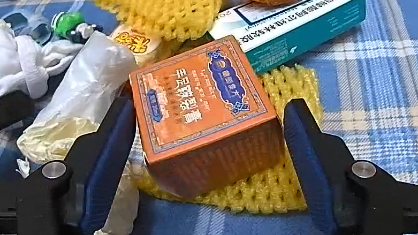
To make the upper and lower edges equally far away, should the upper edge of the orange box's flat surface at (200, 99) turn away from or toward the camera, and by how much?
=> Turn it toward the camera by 32°
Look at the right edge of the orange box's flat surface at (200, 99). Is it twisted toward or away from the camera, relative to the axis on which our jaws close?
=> Toward
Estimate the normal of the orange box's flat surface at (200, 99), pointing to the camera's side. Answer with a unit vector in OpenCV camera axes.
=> [-0.16, -0.48, -0.86]
